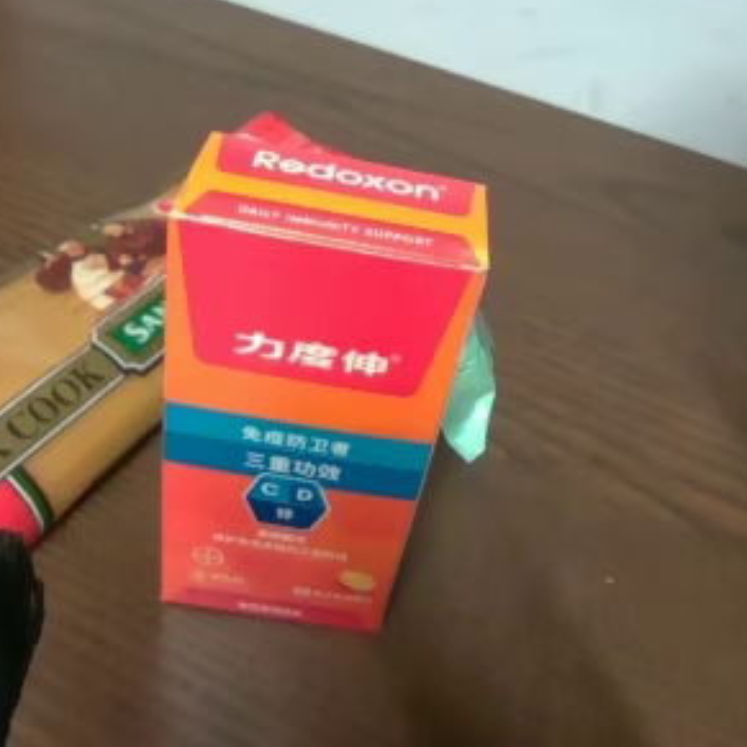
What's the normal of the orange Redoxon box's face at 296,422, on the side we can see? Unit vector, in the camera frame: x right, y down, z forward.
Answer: [-0.07, 0.68, -0.73]
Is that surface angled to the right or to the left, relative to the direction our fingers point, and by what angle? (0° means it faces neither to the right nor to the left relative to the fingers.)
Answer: 0°
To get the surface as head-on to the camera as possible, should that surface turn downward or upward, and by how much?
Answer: Turn it up by 46°
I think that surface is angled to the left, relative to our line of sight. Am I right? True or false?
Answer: True
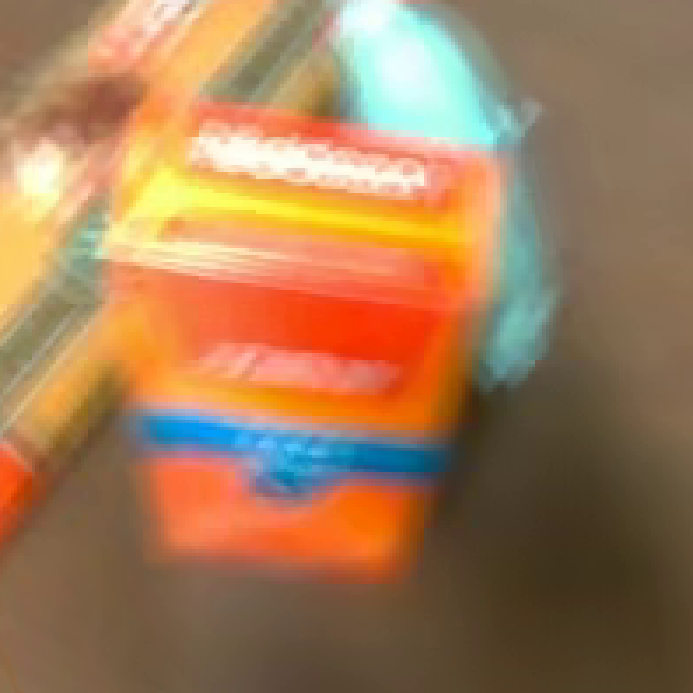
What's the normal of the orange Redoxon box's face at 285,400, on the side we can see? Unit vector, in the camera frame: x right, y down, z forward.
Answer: [-0.10, 0.83, -0.55]
